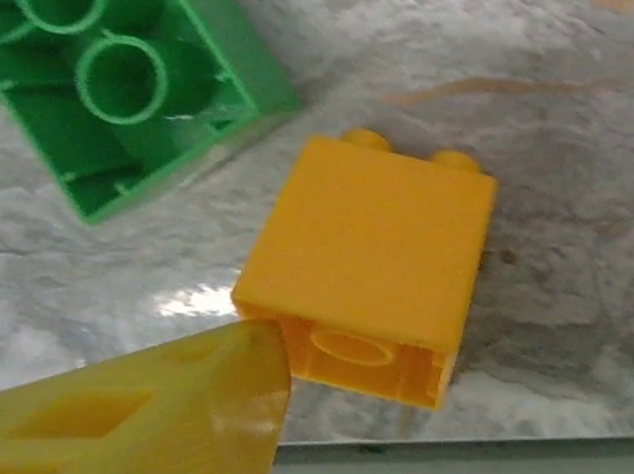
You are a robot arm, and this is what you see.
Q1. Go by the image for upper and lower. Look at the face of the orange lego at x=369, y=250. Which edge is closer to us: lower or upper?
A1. the lower edge

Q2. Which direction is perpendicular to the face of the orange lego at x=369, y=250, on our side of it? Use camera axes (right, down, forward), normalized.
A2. [-0.16, -0.39, -0.91]

